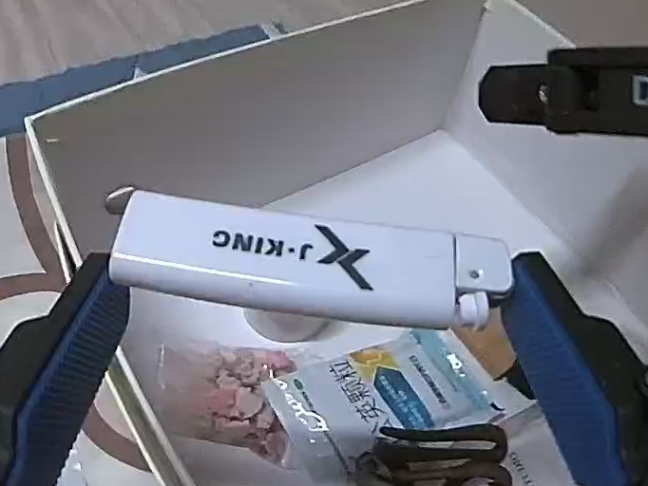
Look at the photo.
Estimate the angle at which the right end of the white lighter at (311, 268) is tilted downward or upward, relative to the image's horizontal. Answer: 7° down
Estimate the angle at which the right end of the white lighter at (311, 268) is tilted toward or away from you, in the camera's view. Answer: 3° away
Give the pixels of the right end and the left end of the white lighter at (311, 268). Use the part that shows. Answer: (511, 288) and (113, 236)
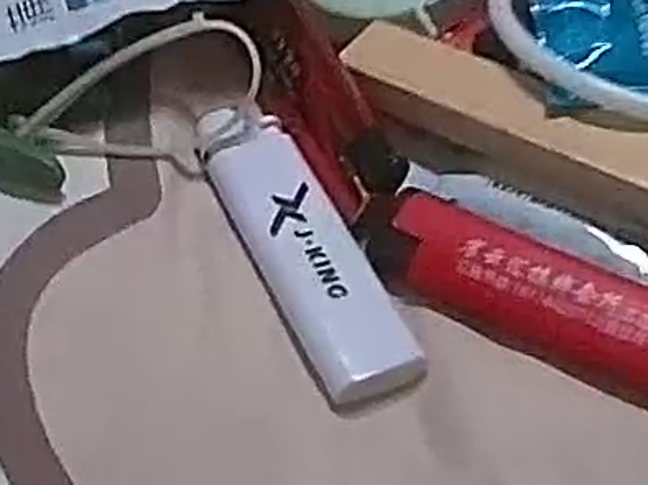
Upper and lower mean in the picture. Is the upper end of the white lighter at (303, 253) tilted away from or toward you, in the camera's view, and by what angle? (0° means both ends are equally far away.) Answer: 34° away
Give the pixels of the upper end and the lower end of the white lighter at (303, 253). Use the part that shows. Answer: (220, 107) and (390, 398)
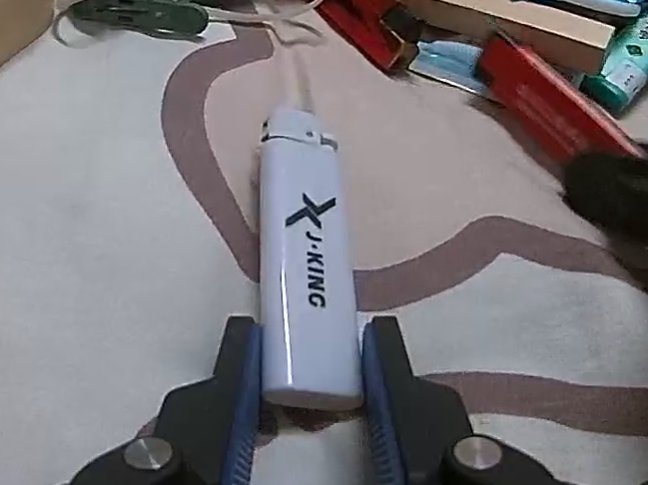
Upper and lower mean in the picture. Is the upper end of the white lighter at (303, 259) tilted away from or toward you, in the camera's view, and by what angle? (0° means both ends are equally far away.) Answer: 37° away
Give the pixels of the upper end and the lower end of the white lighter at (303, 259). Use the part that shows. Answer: (297, 106) and (310, 411)
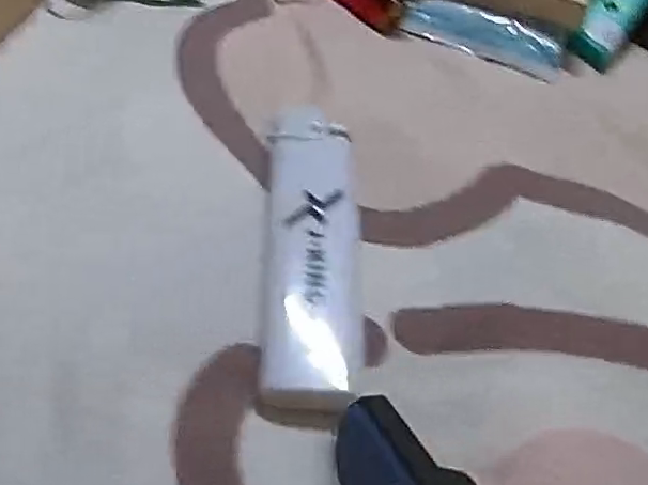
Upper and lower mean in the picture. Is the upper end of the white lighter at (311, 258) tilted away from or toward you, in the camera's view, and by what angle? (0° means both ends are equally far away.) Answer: 41° away
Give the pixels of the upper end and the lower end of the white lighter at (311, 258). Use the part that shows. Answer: (313, 107) and (302, 409)
